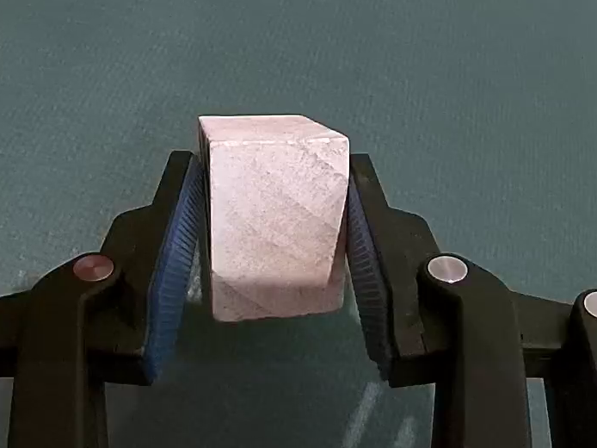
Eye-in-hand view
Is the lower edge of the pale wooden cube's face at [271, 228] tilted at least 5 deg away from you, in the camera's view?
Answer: yes
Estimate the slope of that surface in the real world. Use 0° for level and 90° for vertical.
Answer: 44 deg
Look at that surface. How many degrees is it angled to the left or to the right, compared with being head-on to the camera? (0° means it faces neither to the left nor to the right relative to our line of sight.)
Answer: 9 deg right
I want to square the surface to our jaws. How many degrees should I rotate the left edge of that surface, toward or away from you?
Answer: turn it 7 deg away from me
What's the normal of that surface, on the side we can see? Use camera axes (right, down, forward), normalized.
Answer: (0.19, 0.42, -0.89)
